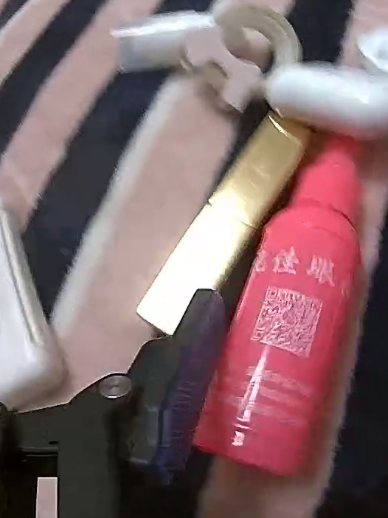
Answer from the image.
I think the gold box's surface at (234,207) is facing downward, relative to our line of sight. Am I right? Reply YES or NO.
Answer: NO
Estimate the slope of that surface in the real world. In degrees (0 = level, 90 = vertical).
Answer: 3°
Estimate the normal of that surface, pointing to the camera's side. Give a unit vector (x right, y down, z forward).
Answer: [-0.20, -0.33, -0.92]
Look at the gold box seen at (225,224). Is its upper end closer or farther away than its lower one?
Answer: farther away
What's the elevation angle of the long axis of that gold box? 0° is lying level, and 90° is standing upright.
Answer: 0°
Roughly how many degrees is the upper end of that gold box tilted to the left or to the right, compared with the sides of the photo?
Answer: to the right by 37°
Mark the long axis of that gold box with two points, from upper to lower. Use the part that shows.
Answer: (301,124) and (151,325)
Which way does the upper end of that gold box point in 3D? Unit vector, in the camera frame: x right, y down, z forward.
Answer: [0.59, -0.79, 0.15]
